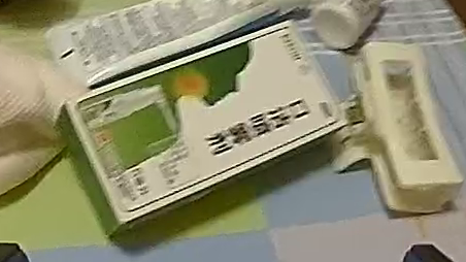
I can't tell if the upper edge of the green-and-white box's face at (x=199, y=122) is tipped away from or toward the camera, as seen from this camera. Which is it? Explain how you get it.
Normal (right, down, forward): x=0.31, y=-0.33, z=-0.89
Result: away
